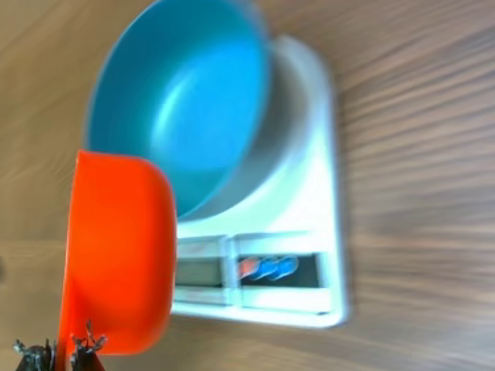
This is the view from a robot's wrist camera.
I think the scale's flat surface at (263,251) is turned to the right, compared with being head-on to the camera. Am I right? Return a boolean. false
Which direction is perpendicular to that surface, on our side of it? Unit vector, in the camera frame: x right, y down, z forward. x=-0.53, y=-0.06, z=-0.85
